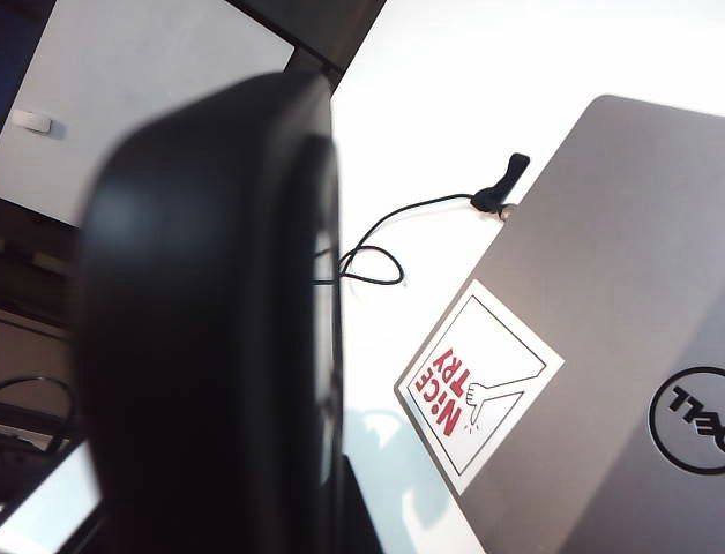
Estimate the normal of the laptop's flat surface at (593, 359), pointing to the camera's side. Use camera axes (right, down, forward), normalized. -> x=-0.80, y=-0.37, z=-0.47
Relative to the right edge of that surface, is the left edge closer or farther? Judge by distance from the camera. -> Farther
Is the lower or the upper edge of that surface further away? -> The upper edge
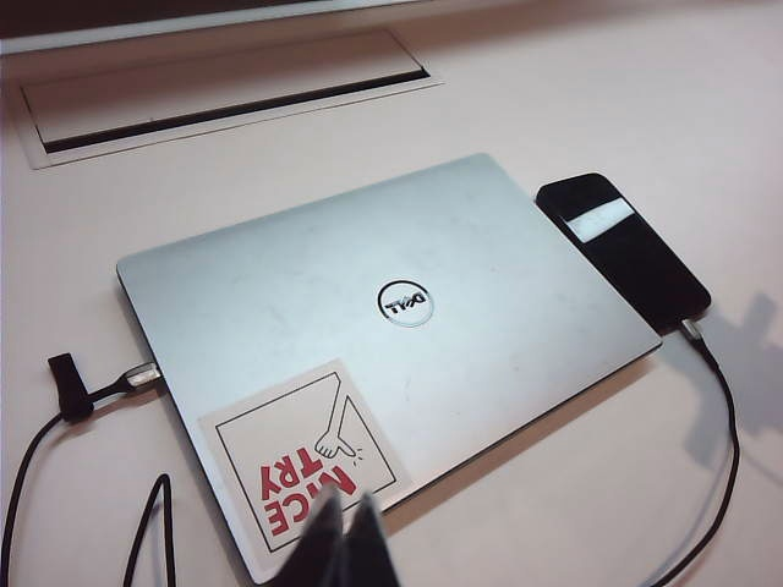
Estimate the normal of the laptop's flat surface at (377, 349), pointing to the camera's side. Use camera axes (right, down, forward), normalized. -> x=0.17, y=-0.59, z=-0.79
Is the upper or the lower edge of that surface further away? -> The upper edge
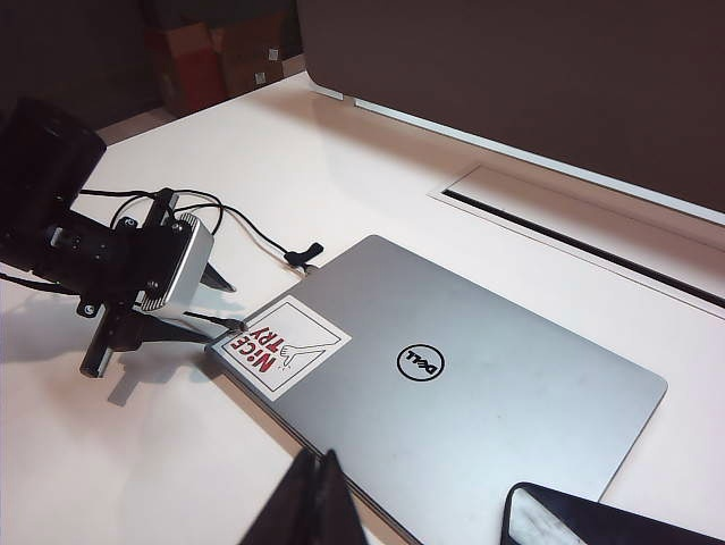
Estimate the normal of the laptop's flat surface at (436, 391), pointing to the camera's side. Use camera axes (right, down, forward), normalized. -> x=-0.06, y=-0.76, z=-0.64
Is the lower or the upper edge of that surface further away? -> The upper edge
